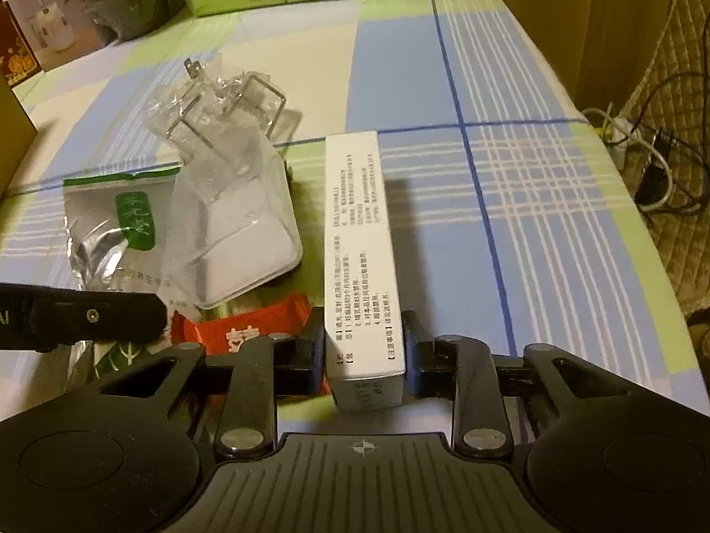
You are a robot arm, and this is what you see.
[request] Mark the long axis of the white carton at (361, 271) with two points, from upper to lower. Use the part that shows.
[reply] (352, 133) and (370, 409)
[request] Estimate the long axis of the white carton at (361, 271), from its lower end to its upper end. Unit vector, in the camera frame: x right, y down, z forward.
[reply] x=-0.05, y=-0.82, z=0.57
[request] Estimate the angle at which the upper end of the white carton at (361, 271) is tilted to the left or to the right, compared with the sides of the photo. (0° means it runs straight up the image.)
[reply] left by 4 degrees
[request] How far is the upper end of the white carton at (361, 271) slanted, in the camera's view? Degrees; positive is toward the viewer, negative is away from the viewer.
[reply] -38
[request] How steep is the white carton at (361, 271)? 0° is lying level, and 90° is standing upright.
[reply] 3 degrees
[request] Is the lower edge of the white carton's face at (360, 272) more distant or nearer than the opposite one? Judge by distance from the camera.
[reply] nearer
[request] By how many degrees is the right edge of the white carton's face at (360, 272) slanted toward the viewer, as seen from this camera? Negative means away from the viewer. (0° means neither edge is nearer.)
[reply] 6
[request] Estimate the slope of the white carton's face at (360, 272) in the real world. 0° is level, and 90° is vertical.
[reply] 4 degrees
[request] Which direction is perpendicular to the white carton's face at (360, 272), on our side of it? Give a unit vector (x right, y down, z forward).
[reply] x=-0.10, y=-0.56, z=-0.82
